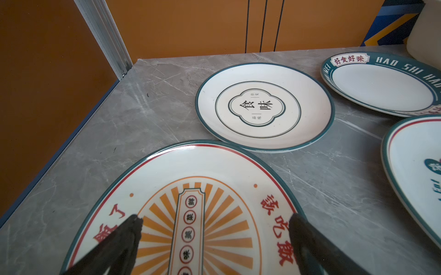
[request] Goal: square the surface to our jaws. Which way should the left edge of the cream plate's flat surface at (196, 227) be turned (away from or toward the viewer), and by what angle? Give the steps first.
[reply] Normal (right, down, forward): [-0.06, -0.64, -0.77]
Line between the fingertips: [1.00, 0.00, 0.05]
Result: turn it 5 degrees toward the viewer
